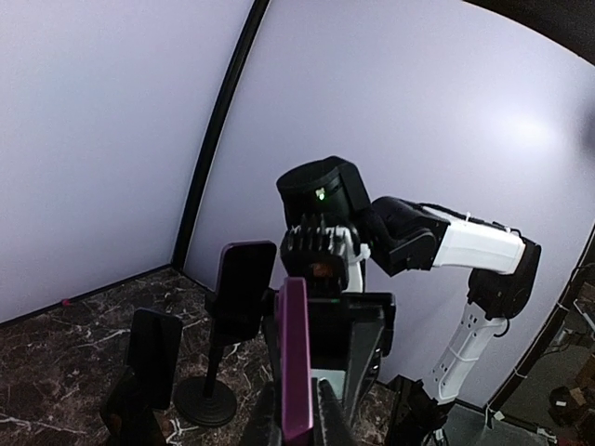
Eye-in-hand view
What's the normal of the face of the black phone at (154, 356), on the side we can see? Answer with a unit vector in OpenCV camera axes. [0.29, -0.06, -0.95]
